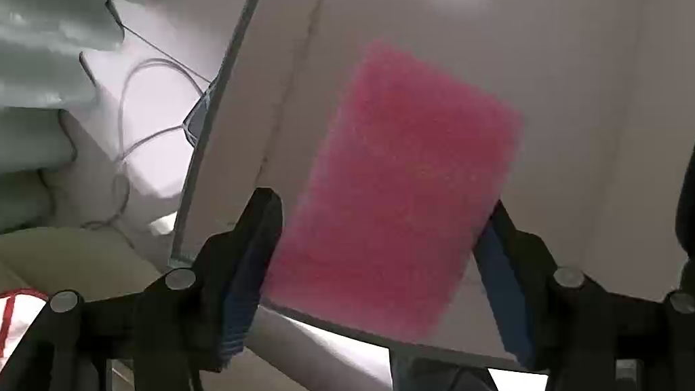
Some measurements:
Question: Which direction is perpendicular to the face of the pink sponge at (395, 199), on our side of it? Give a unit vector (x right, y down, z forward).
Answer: x=-0.03, y=0.09, z=-0.99

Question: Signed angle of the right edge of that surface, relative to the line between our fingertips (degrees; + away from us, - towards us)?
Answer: 1

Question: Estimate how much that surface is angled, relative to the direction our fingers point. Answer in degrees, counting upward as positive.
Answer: 24

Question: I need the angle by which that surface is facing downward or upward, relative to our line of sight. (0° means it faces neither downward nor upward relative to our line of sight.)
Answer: Down by 6°

